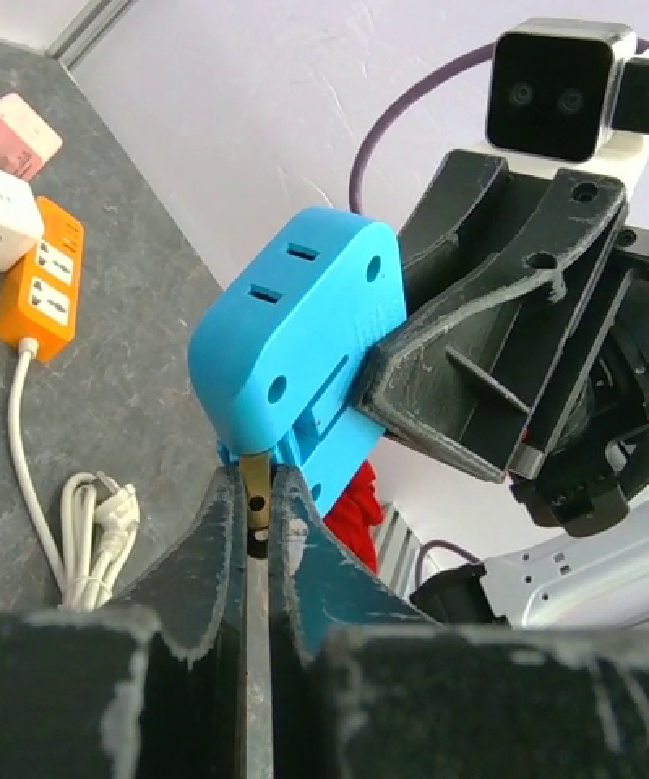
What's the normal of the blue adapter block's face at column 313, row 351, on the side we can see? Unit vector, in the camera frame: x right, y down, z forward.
(0.81, 0.33, -0.48)
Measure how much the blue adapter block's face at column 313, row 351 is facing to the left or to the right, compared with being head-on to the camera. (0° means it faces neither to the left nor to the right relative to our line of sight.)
57° right
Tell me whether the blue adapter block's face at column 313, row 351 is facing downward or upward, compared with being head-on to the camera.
down
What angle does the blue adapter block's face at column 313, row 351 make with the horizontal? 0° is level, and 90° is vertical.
51°
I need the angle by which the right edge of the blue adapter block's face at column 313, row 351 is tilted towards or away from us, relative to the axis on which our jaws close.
50° away
